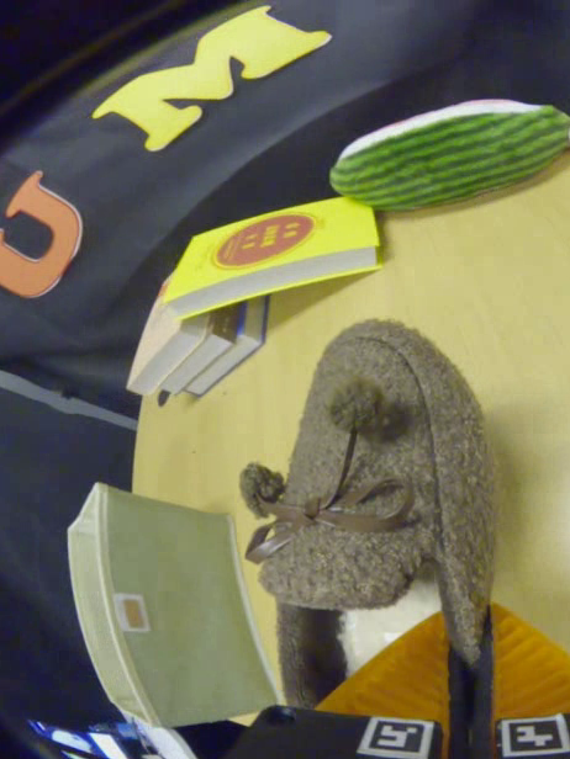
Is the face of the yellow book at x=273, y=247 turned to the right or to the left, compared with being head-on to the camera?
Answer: Left
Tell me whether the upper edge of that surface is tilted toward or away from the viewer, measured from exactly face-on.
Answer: Away
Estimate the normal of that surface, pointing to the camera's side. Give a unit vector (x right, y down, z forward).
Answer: [-0.33, -0.57, -0.75]
